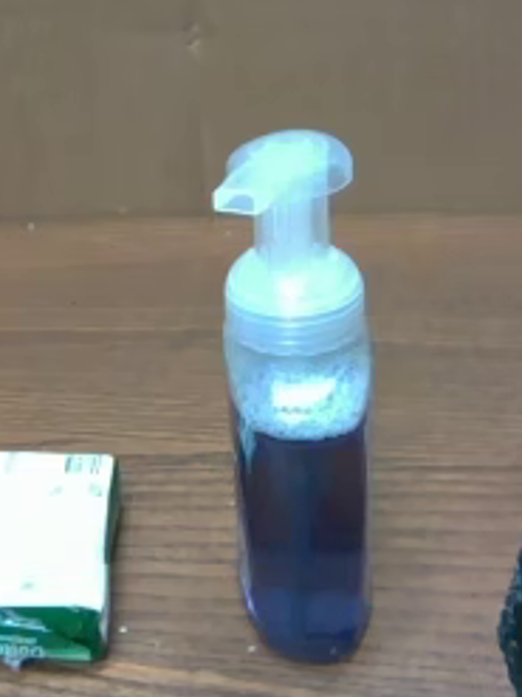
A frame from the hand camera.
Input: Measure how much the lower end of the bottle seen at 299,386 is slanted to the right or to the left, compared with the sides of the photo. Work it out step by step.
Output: Ends: lower 309,660; upper 289,131
Result: right by 2°
